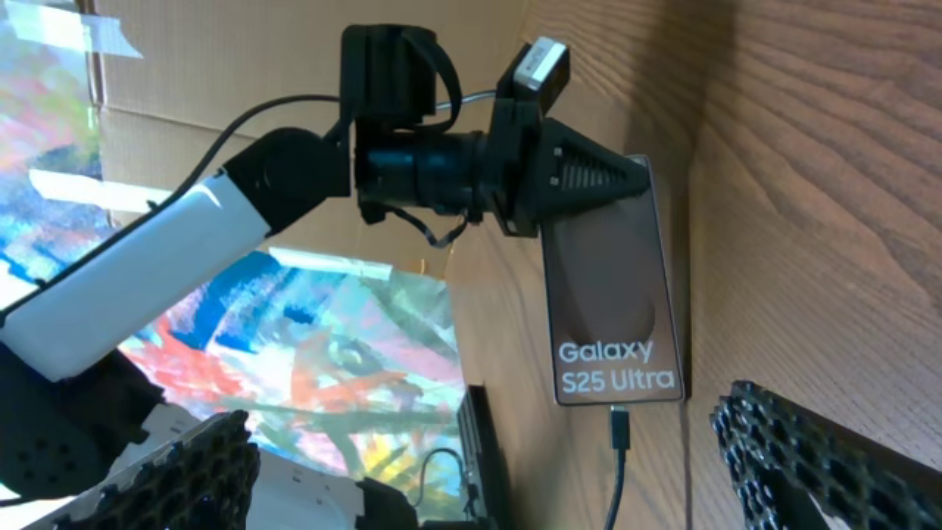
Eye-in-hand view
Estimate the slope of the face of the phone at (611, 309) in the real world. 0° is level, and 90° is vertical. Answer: 65°
